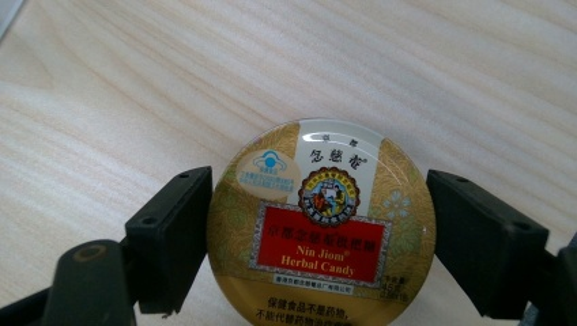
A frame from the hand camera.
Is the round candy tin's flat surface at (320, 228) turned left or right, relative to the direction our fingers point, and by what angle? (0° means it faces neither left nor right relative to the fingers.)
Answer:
2° left
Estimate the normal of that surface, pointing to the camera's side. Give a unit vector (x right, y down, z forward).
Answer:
(-0.03, 0.04, -1.00)
